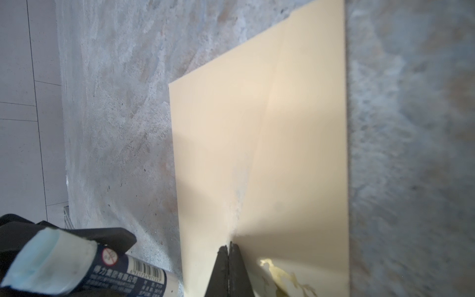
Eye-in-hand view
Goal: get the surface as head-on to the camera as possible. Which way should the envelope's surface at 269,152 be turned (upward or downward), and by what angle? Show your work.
Normal (right, down, forward): x=-0.59, y=0.03, z=-0.81
Result: Turn it 3° up.
